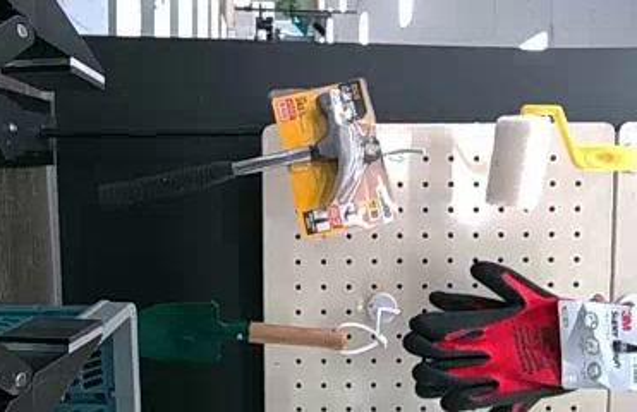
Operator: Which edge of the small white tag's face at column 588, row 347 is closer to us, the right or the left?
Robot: the left edge
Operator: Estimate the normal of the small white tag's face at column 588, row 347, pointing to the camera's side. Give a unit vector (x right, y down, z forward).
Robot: x=0.28, y=-0.06, z=-0.96
